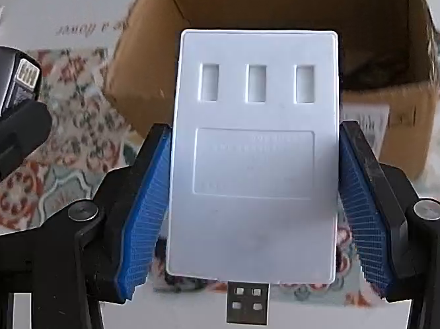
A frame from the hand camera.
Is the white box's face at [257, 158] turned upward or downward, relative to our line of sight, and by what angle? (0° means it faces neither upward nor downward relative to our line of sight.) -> up by 2 deg
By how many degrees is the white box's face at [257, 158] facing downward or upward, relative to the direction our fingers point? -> up by 35 deg
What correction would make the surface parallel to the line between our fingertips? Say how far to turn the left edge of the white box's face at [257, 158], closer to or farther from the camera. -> turn it closer to the camera by 5 deg
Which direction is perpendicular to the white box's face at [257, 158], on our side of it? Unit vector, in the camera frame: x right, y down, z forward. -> [-0.16, -0.02, -0.99]
